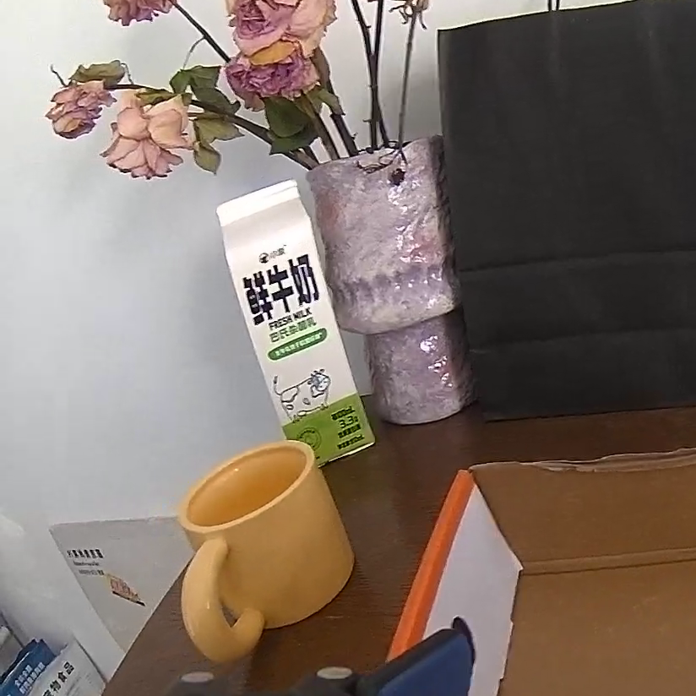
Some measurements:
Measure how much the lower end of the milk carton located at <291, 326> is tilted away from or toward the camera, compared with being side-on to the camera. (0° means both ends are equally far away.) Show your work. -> Ends: lower <336, 460>; upper <258, 189>
Axis, upper to lower (right, down, forward): (0.30, 0.93, 0.21)
Result: away by 9 degrees
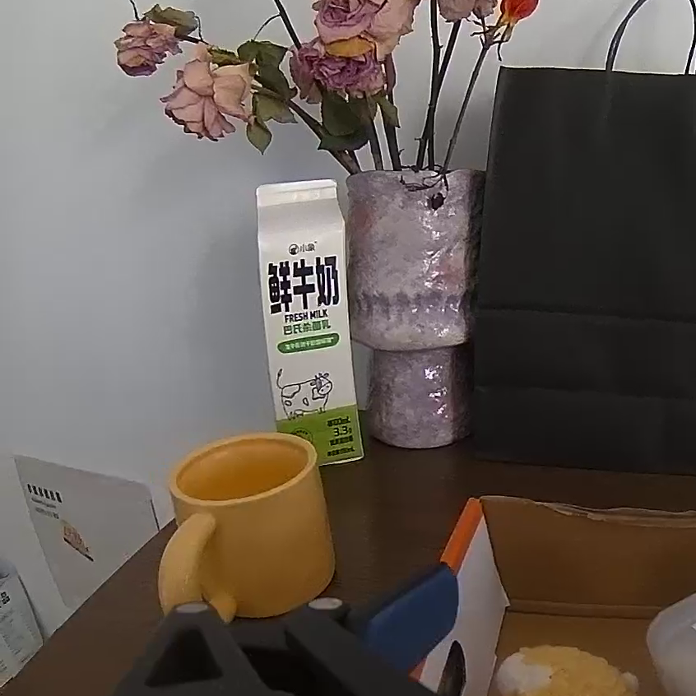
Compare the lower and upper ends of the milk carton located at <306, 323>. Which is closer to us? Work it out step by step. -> Ends: upper <302, 180>; lower <322, 465>
Axis, lower to upper (right, down, forward): (-0.09, -0.98, -0.20)
Result: upper
